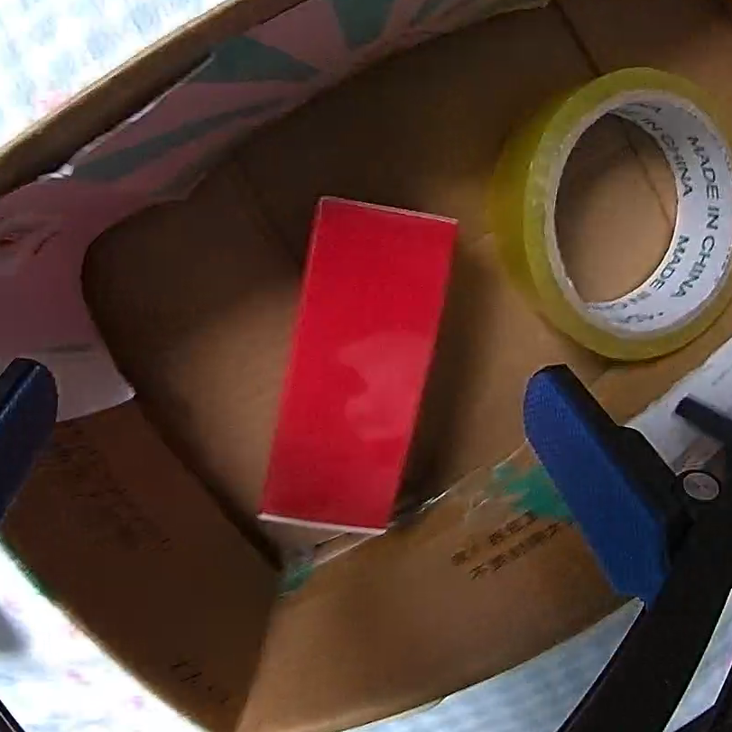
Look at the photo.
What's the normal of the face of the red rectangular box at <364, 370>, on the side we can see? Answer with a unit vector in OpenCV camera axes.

x=0.11, y=0.29, z=-0.95

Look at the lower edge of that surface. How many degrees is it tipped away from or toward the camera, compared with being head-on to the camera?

Away by 17 degrees

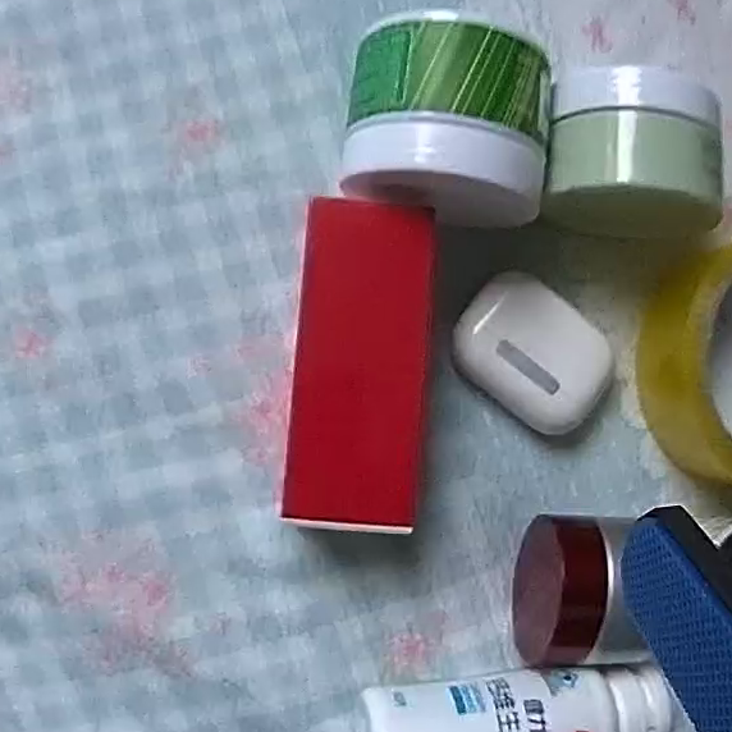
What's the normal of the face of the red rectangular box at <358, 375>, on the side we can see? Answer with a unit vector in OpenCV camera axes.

x=0.09, y=-0.06, z=-0.99

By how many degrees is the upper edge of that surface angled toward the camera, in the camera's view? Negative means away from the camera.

-3

